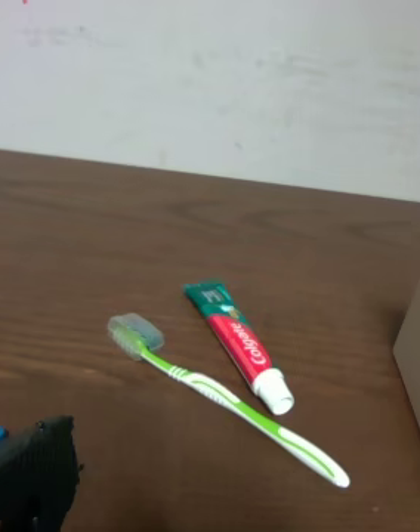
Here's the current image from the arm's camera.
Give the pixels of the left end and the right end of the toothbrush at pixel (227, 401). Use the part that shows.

(107, 323) and (350, 480)

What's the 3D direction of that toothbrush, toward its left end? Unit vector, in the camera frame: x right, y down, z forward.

(-0.76, -0.41, 0.50)

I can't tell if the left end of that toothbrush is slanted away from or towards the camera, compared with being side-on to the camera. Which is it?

Away

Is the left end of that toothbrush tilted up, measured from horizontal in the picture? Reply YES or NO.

YES

